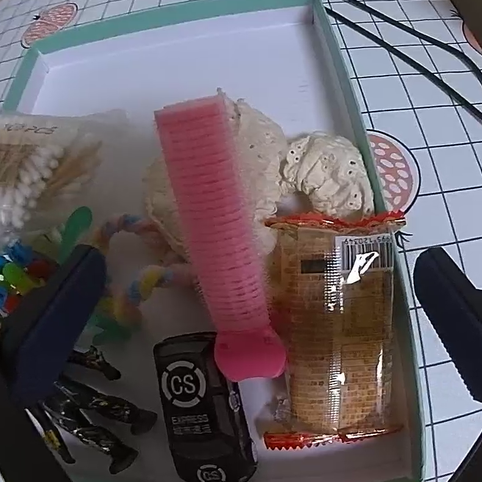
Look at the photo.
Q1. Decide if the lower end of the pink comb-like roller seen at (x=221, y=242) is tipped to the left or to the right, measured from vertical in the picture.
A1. Right.

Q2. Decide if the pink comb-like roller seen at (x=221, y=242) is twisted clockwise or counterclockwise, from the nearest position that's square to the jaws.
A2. CCW.

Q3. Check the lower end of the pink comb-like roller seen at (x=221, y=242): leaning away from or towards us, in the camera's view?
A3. Away.

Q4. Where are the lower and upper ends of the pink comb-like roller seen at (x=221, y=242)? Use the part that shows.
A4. (x=259, y=380) and (x=189, y=100)

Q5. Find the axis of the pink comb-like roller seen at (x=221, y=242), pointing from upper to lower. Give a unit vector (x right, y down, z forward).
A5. x=0.20, y=0.88, z=0.44

